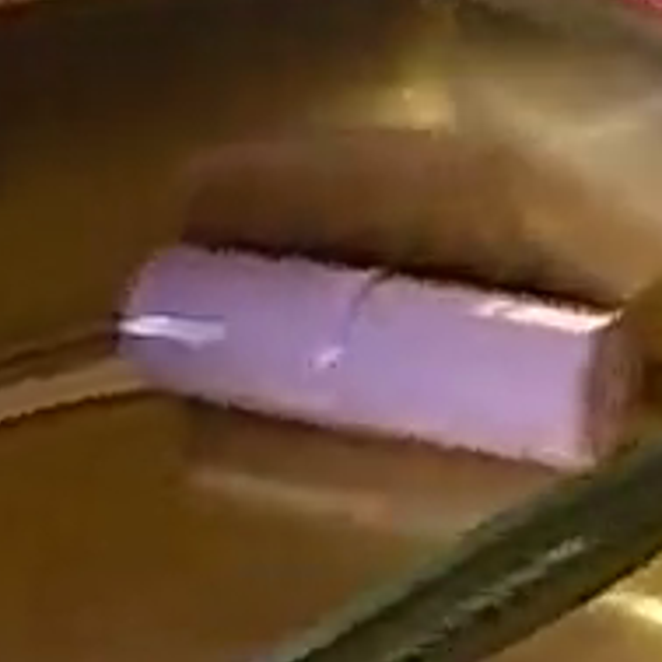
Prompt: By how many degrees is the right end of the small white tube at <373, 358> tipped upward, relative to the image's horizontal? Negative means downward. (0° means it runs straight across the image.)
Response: -11

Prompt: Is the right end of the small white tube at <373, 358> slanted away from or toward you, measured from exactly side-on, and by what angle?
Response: toward me by 28 deg

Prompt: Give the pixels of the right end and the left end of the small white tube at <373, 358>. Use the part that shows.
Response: <631, 404> and <117, 309>

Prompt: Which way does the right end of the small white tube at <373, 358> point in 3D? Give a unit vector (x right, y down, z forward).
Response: x=0.87, y=0.15, z=-0.48

